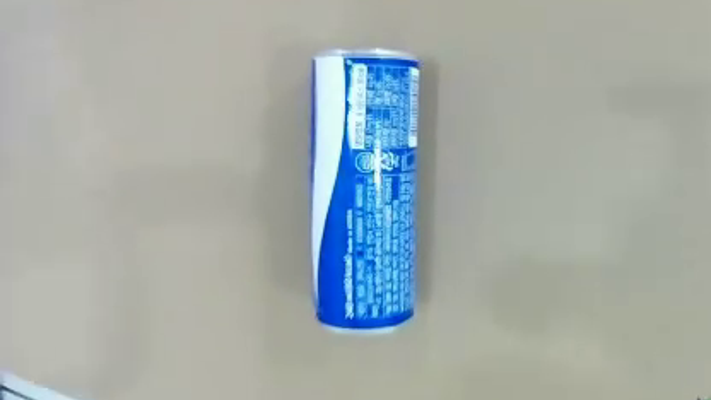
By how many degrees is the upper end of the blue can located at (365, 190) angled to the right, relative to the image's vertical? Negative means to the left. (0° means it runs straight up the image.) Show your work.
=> Ends: upper (372, 50); lower (364, 331)
Result: 2
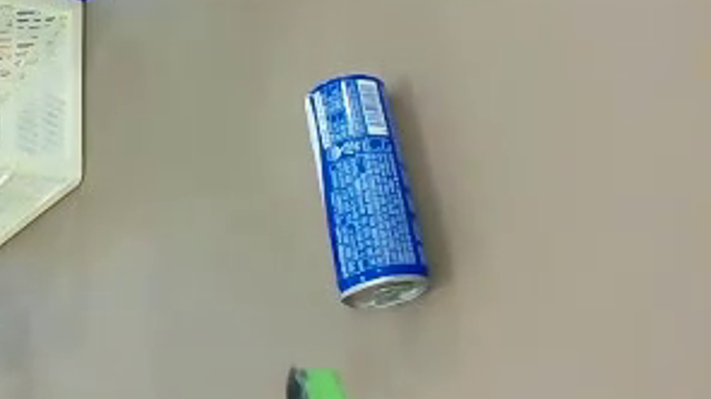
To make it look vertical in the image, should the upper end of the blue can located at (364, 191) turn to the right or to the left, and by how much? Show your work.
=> Ends: upper (341, 77); lower (384, 307)
Result: Turn it right by 11°.
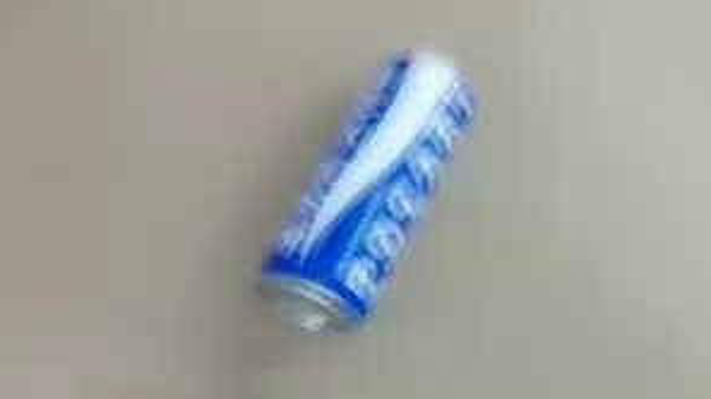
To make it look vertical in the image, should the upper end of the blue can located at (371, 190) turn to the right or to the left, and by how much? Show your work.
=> Ends: upper (444, 56); lower (301, 326)
Result: Turn it left by 28°.
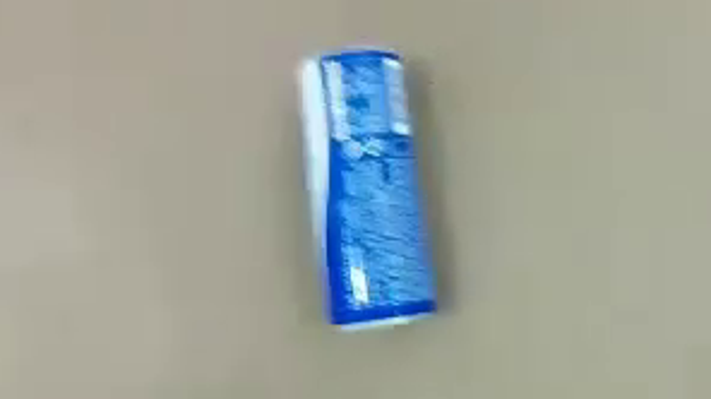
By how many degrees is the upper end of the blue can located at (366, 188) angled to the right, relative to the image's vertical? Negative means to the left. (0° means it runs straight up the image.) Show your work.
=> Ends: upper (353, 51); lower (382, 326)
Result: -6
